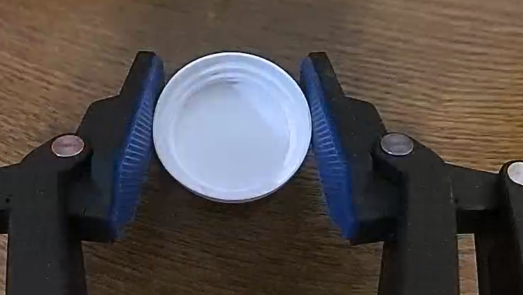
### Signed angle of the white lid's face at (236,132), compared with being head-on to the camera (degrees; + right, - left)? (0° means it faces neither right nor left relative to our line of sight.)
0

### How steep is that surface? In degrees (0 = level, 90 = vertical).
7 degrees.

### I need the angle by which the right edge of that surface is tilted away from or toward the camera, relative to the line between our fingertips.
0 degrees.

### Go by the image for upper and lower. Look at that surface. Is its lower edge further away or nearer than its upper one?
Nearer.

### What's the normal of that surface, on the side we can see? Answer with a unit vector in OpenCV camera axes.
x=0.06, y=-0.19, z=-0.98

